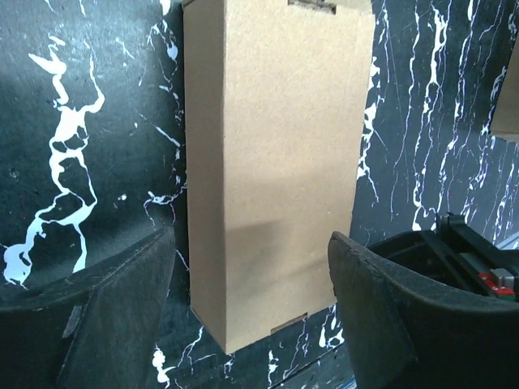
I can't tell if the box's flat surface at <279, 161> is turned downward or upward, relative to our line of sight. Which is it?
Down
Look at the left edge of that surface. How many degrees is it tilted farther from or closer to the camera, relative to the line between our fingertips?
33° closer
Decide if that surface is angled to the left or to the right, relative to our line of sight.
Right
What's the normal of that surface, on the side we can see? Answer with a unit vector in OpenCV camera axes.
x=0.55, y=0.26, z=-0.80
